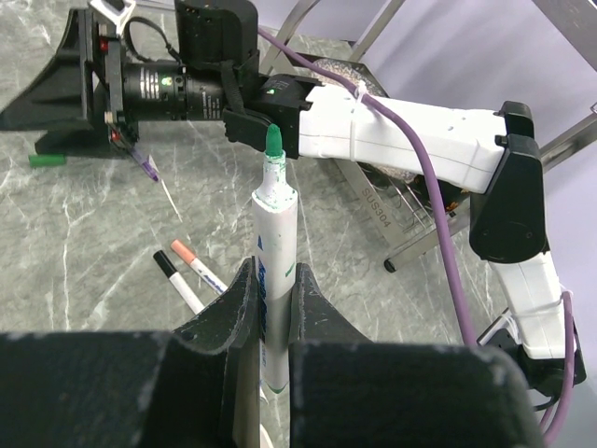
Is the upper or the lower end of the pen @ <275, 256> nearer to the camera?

The upper end

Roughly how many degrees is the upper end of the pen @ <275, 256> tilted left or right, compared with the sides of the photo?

0°

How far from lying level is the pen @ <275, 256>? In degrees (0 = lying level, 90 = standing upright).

54°

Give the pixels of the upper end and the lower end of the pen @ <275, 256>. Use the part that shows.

<276, 125> and <275, 393>

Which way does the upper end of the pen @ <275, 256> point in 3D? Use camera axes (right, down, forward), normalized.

[0.04, -0.85, -0.53]

